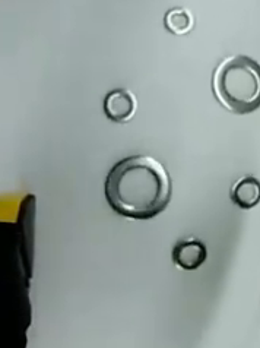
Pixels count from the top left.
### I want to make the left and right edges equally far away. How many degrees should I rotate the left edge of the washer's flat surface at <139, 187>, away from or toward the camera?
turn it away from the camera by 2 degrees

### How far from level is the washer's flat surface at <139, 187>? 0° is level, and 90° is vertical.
0 degrees

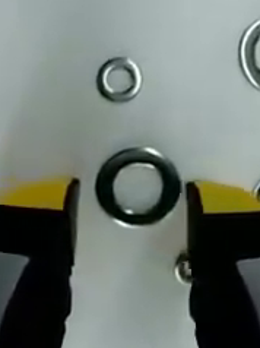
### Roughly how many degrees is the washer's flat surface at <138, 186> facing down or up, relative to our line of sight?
down by 12 degrees

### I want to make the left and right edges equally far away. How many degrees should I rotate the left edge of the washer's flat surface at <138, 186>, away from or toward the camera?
turn it away from the camera by 2 degrees

